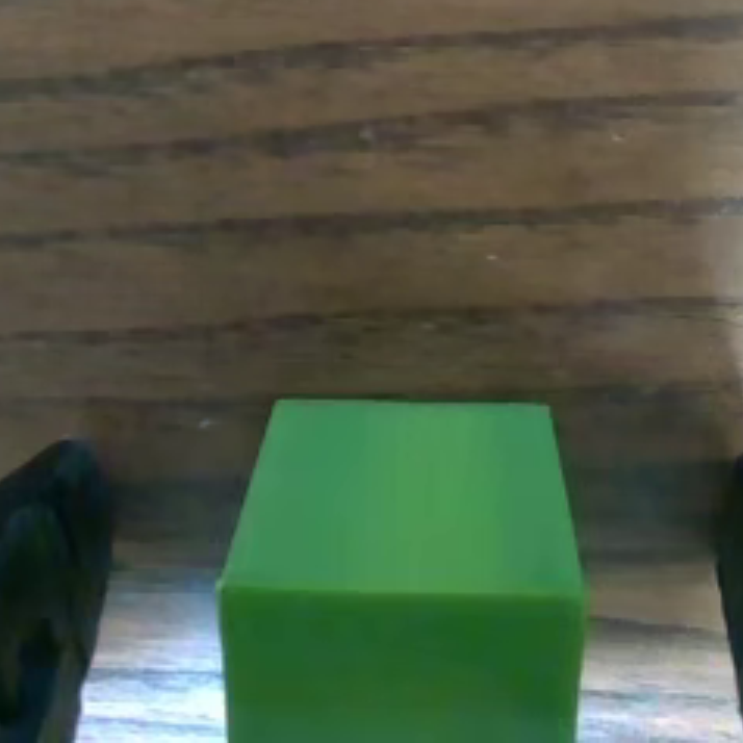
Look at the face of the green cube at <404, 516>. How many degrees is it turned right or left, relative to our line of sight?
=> right by 3 deg
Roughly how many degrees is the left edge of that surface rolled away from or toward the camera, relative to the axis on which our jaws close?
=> toward by 1 deg
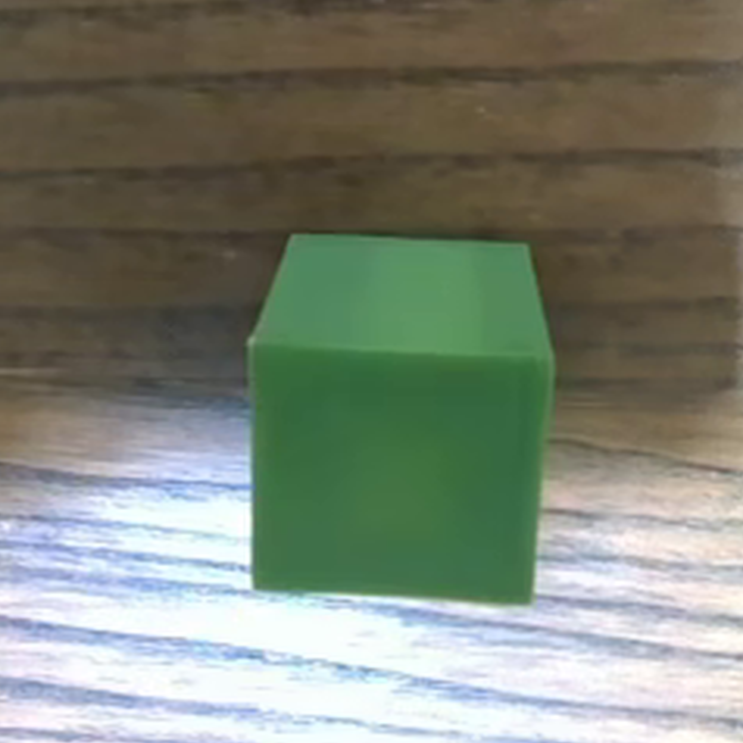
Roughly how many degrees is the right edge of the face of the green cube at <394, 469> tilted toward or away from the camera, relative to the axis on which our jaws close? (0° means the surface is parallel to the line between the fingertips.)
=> toward by 1 deg
